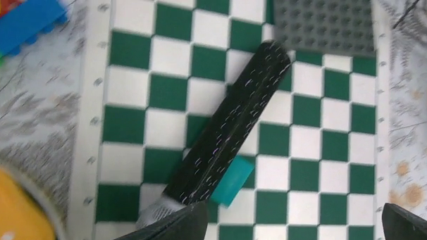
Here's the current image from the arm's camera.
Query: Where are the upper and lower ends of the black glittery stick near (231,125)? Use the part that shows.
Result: (282,46) and (181,204)
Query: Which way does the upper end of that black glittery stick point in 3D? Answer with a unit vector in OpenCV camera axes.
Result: (0.53, -0.81, 0.24)
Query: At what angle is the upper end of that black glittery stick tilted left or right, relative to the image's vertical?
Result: right by 32°
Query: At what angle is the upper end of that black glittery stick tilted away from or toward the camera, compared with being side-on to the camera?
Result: away from the camera by 16°
